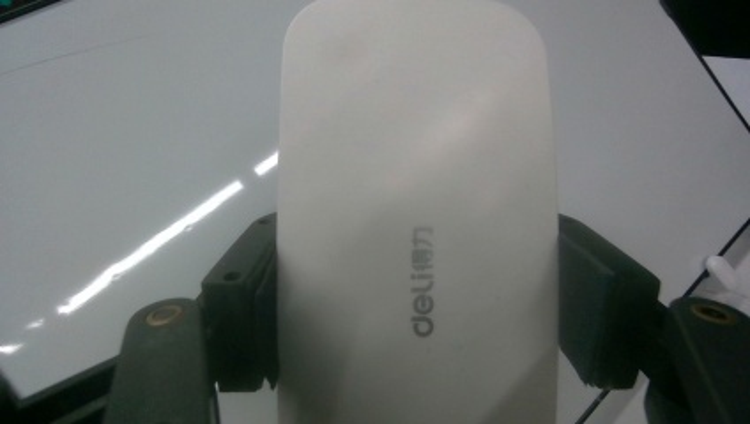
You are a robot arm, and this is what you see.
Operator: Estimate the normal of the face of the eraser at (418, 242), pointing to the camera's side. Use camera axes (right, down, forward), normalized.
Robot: (0.00, -0.06, -1.00)
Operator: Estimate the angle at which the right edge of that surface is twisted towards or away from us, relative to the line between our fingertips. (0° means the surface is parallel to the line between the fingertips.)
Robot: 0 degrees
